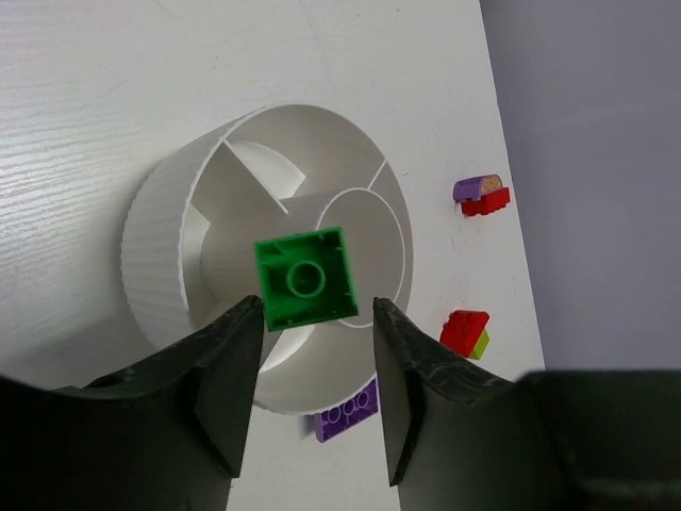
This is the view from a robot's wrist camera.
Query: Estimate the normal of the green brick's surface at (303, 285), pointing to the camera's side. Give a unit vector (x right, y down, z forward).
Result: (0.08, -0.03, -1.00)
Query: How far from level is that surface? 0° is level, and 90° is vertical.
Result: 41°.
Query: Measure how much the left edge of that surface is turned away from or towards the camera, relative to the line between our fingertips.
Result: Towards by 4°.
